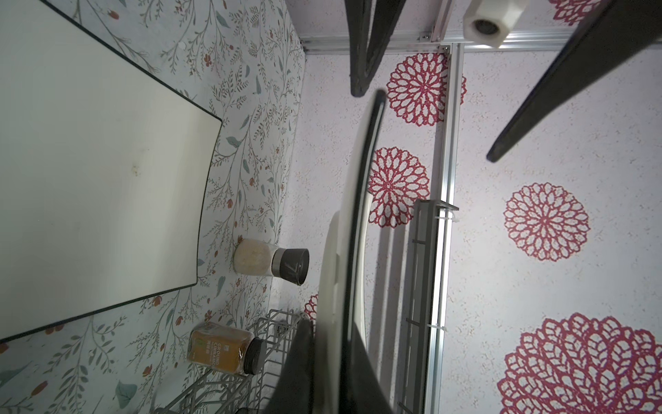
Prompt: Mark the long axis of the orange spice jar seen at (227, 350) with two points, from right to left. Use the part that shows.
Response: (264, 361) and (188, 338)

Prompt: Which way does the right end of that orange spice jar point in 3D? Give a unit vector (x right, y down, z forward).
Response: [0.98, 0.15, -0.16]

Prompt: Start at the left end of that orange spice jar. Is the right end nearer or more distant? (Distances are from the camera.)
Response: Nearer.

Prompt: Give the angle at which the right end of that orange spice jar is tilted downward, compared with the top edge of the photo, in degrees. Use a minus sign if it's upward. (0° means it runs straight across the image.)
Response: 17

